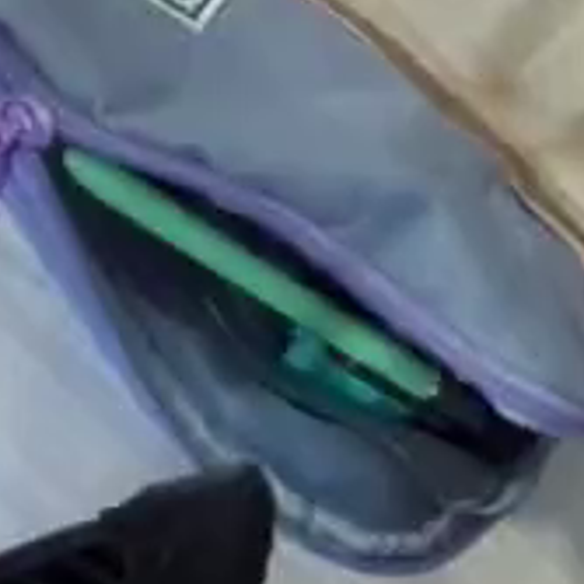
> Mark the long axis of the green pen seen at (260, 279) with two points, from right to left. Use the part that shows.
(442, 393) and (64, 156)
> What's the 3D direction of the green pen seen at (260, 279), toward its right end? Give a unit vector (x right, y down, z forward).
(0.78, 0.50, 0.37)
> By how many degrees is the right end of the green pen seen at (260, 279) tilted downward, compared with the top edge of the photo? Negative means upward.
32
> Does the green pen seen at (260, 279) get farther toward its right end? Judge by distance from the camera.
Yes
